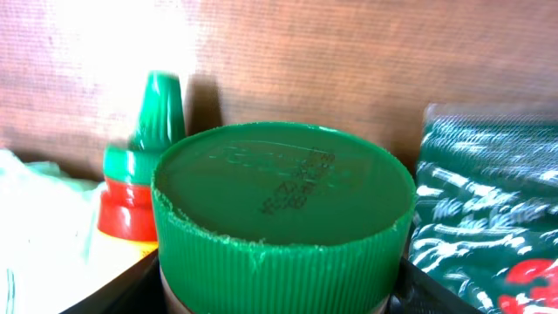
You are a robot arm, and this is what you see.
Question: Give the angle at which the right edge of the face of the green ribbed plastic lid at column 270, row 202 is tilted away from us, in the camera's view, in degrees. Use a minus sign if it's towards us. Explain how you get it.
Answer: Normal (right, down, forward): (0.07, -0.87, -0.49)
Result: 5

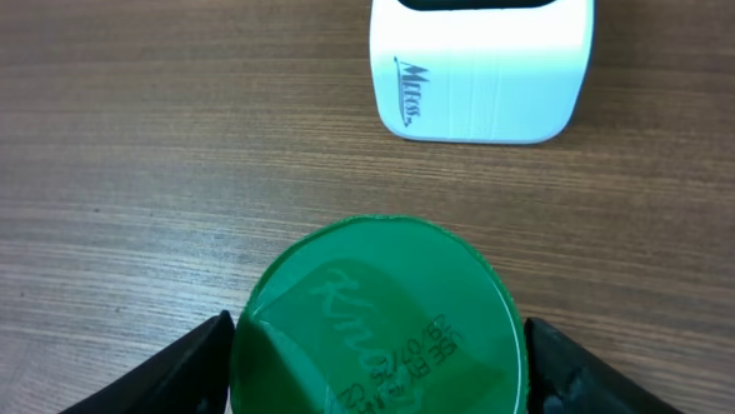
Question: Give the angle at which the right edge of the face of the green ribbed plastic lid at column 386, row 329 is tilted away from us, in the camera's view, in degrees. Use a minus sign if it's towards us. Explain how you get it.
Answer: Normal (right, down, forward): (-0.12, -0.30, -0.95)
Result: -5

